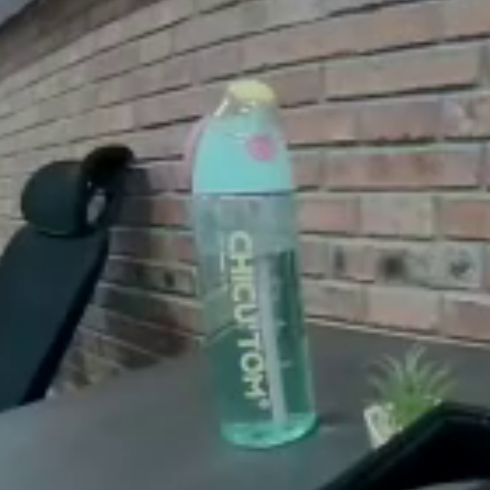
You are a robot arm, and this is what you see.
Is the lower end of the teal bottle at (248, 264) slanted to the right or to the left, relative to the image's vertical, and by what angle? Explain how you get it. Ends: lower (274, 446); upper (239, 81)
Result: 5 degrees right
